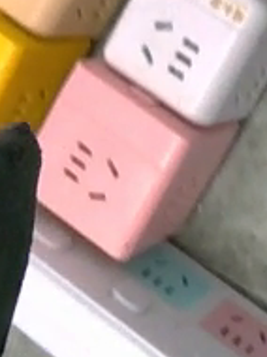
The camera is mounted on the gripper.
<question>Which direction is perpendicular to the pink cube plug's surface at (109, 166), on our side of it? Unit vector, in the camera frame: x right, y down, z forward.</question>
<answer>[-0.45, 0.12, -0.88]</answer>
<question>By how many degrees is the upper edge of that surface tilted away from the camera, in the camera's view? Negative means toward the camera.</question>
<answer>-7</answer>
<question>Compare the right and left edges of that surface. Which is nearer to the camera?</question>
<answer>Right.</answer>
